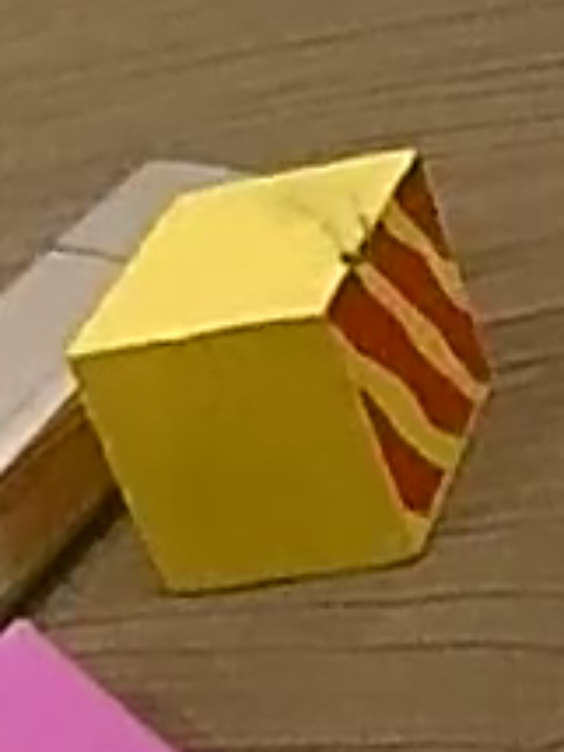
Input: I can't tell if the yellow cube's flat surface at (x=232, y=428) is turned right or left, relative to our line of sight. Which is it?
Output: Left.
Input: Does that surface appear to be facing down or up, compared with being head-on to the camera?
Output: Down.
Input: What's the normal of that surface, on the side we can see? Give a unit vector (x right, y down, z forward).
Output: x=-0.39, y=0.50, z=-0.78
